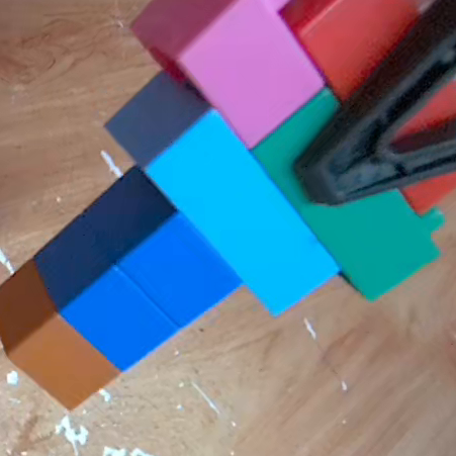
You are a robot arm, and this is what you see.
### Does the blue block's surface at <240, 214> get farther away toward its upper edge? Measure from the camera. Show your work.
Normal (right, down, forward): [0.32, 0.45, -0.84]
Result: No.

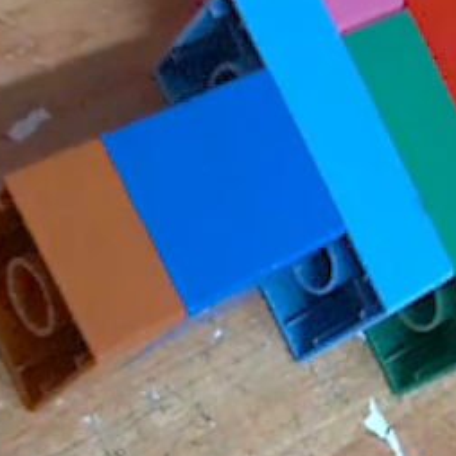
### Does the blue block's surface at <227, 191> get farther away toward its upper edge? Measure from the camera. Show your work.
Normal (right, down, forward): [0.47, -0.36, -0.81]
Result: Yes.

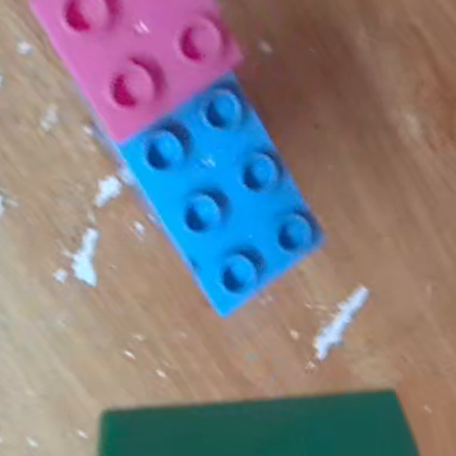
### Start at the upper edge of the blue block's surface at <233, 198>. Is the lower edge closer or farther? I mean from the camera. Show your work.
Normal (right, down, forward): [0.24, 0.26, -0.94]
Result: Farther.

